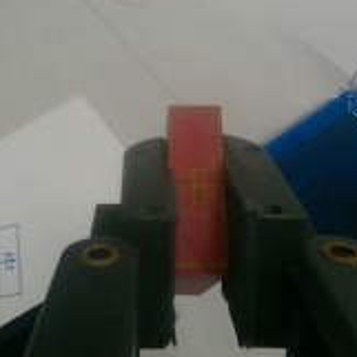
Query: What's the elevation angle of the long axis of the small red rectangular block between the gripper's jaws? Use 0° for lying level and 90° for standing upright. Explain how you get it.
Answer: Ends: upper column 194, row 104; lower column 204, row 293
Axis, lower to upper (right, down, forward): [-0.03, -0.91, 0.40]
Up: [-0.03, -0.48, -0.88]
Result: 5°.
